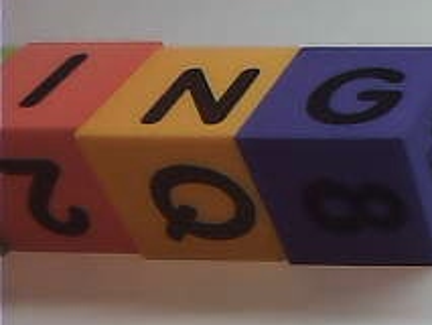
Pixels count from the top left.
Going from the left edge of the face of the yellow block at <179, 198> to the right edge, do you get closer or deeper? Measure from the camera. Closer
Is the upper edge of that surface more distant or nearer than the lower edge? Nearer
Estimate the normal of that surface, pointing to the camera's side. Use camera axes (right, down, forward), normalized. [-0.42, 0.61, -0.68]
